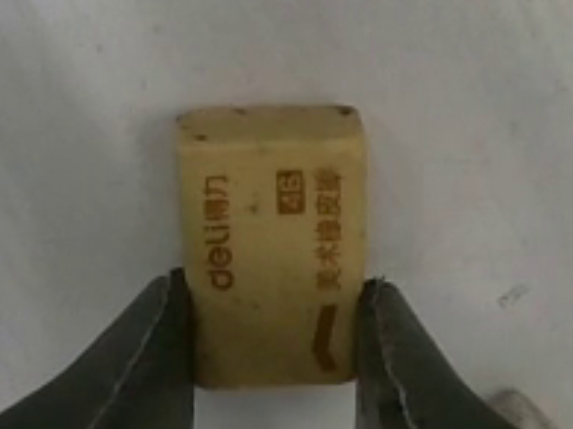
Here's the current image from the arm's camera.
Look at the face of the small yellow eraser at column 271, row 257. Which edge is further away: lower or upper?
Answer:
The lower edge
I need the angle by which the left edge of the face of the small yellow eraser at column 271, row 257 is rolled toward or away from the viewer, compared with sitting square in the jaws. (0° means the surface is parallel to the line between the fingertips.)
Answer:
Toward the viewer by 4 degrees
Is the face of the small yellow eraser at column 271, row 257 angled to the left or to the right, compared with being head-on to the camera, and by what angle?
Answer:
To the right by 2 degrees
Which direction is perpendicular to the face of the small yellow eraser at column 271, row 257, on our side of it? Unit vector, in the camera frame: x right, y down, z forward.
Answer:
x=0.04, y=0.42, z=-0.91
